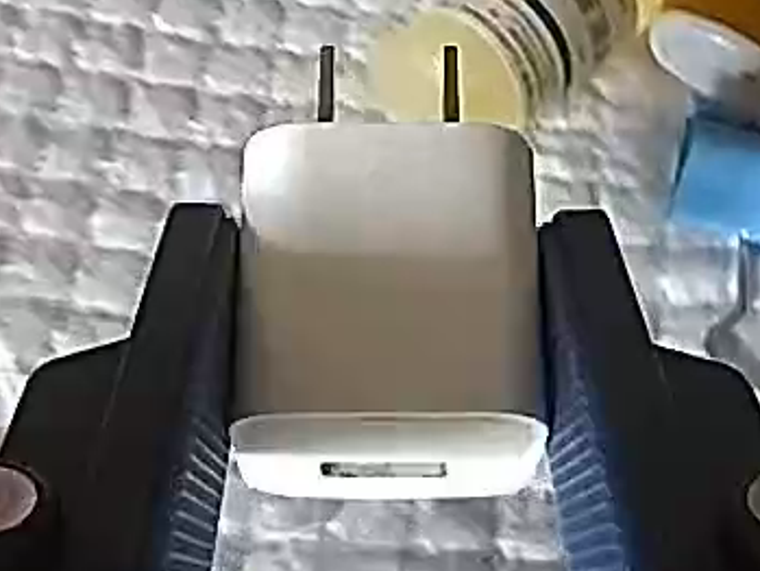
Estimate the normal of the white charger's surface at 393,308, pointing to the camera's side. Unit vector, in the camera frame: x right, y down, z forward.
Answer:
x=0.08, y=-0.29, z=-0.95
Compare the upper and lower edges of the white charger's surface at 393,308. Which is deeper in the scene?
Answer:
The upper edge
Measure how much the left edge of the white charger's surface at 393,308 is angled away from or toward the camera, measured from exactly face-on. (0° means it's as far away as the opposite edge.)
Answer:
Toward the camera by 5 degrees
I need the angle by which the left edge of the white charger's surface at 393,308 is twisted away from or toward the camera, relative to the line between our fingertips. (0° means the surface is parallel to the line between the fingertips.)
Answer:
Toward the camera by 3 degrees
